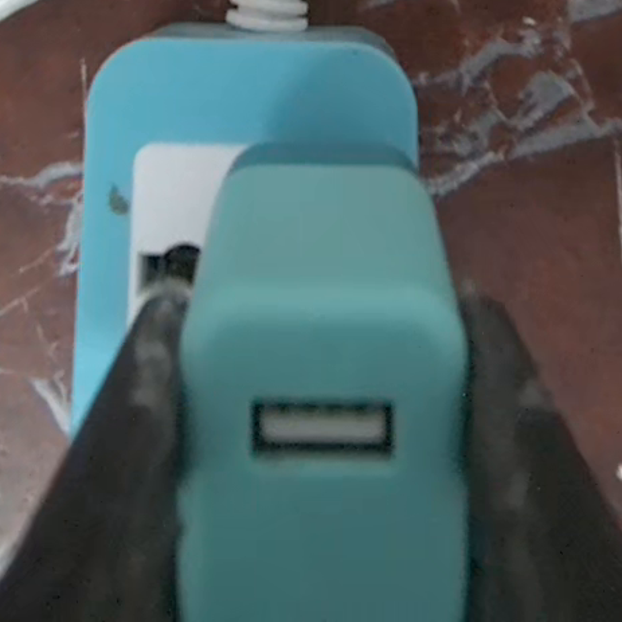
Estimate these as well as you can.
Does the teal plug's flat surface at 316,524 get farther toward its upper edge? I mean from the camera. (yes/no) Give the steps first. Normal (right, down, forward): [0.01, 0.41, -0.91]
Result: No
